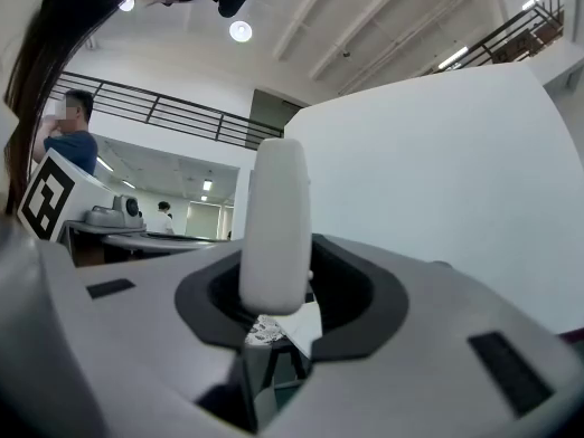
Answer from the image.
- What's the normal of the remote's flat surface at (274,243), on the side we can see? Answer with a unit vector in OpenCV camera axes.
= [0.06, -0.18, -0.98]
